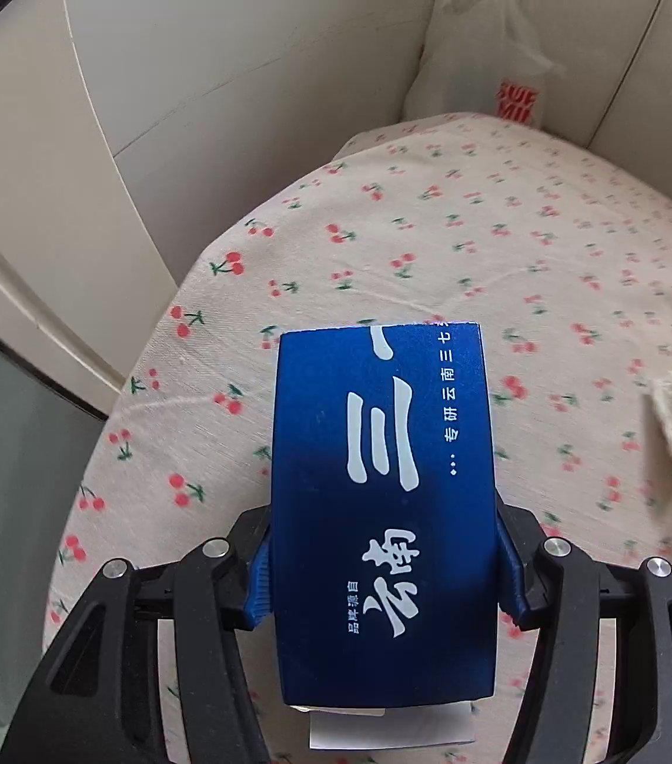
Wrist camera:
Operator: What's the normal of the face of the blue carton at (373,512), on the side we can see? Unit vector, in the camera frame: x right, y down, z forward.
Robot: x=-0.11, y=-0.30, z=-0.95
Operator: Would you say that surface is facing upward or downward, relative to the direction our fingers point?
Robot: upward
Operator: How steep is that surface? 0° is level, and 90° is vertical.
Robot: 7°
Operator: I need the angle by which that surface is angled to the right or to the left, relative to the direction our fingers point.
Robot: 1° to the right
